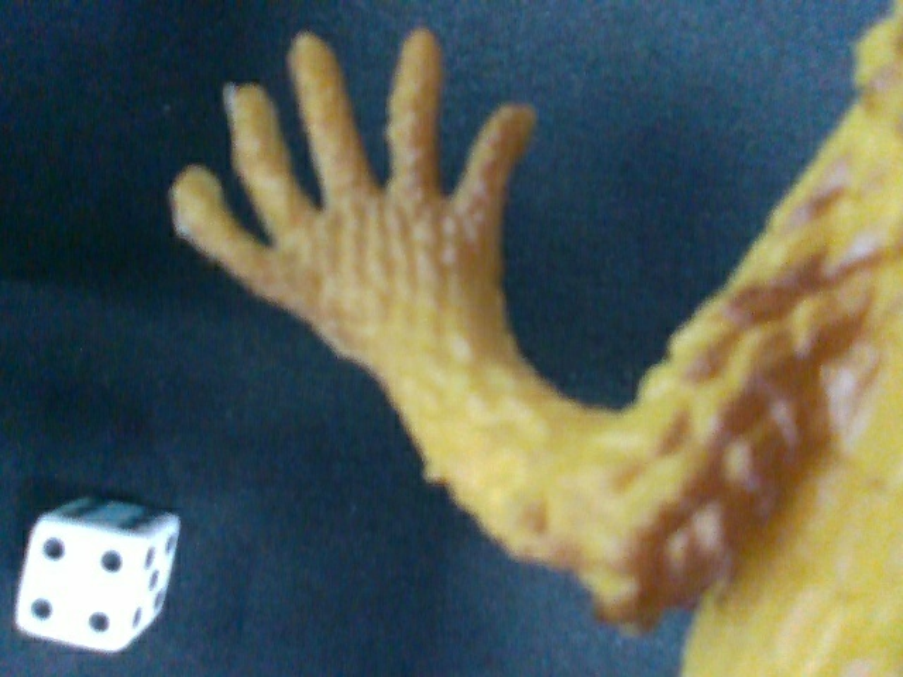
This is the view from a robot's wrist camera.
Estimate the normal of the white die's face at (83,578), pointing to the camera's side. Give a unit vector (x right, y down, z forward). x=-0.02, y=0.00, z=-1.00
